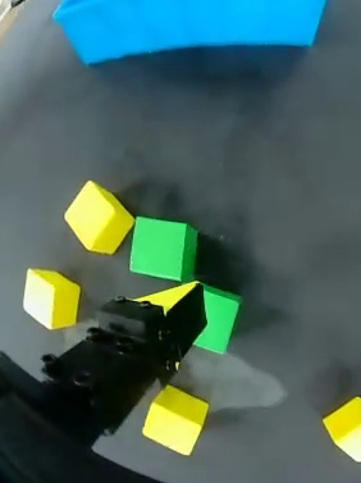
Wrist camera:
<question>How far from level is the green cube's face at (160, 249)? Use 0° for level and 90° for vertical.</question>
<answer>1°</answer>
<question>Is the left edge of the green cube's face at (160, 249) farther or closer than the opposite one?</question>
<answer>farther</answer>
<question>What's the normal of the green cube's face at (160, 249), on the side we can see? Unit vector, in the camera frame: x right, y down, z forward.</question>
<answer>x=-0.29, y=-0.10, z=-0.95</answer>
